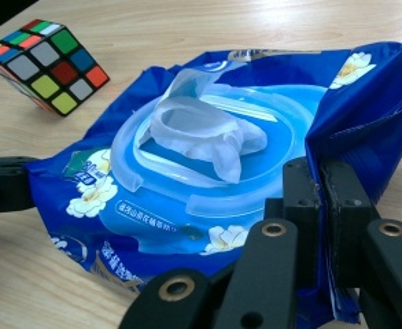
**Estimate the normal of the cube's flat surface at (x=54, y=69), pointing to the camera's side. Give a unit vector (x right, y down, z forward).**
x=0.60, y=0.26, z=-0.76

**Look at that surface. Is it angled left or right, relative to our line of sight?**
right

